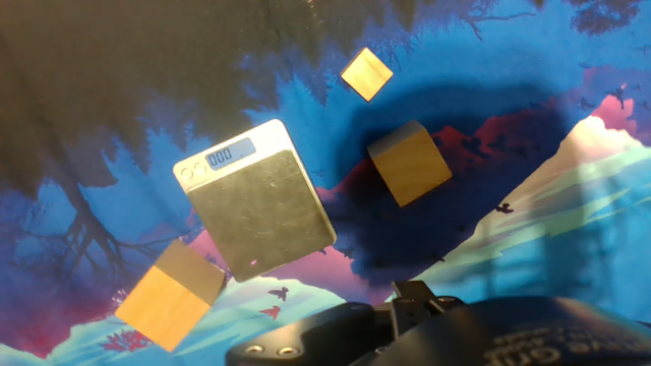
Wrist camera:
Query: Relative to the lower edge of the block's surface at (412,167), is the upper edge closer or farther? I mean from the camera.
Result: Closer.
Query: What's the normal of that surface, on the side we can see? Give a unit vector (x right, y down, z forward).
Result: (-0.08, 0.31, -0.95)
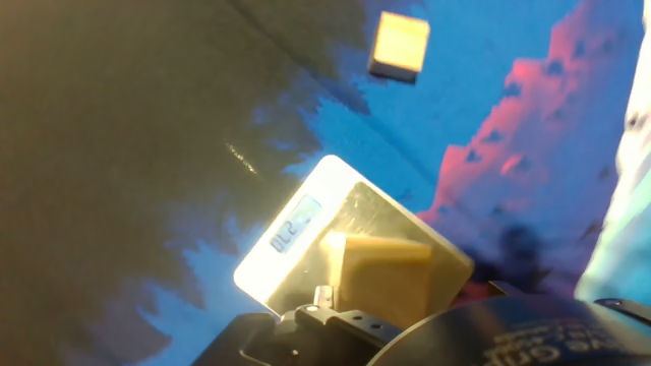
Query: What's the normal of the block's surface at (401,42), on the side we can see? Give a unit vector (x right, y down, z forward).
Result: (0.03, 0.00, -1.00)
